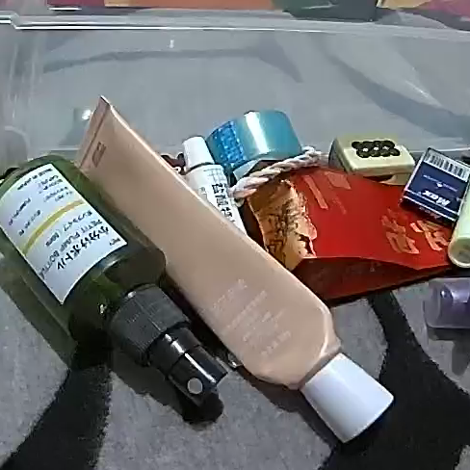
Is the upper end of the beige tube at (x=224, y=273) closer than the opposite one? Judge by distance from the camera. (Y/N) N
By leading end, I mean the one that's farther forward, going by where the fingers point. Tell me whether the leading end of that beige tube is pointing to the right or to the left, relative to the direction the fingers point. to the left
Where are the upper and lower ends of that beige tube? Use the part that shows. (x=80, y=117) and (x=374, y=420)
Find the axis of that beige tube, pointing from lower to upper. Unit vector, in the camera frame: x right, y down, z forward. (-0.67, -0.68, 0.29)
